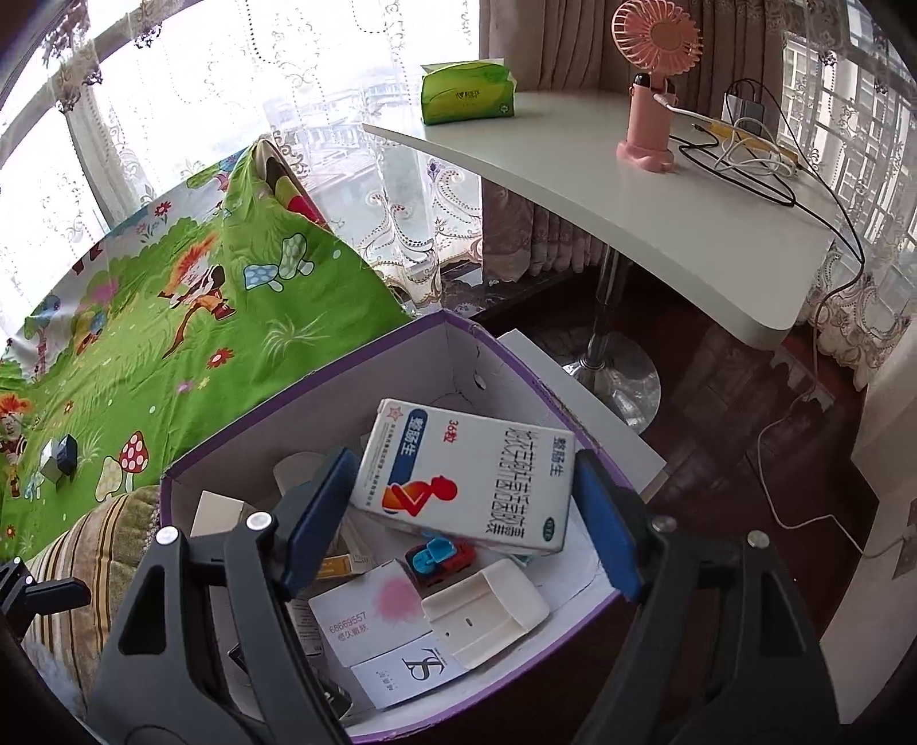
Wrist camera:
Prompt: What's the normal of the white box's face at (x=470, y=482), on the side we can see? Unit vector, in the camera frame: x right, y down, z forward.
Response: x=0.02, y=-0.51, z=-0.86

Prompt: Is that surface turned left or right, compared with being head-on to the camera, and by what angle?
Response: Right by 3 deg.

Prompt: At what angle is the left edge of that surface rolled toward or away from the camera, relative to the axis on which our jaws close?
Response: Toward by 2 deg.

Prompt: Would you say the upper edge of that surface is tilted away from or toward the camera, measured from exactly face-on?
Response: Away.

